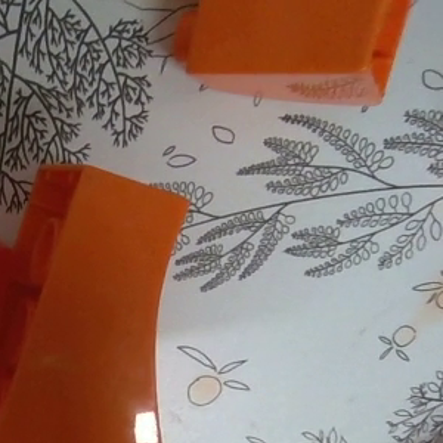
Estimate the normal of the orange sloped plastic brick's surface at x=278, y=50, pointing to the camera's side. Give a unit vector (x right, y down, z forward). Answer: [-0.31, 0.03, -0.95]
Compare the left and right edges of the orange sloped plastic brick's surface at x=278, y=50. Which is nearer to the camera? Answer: the right edge
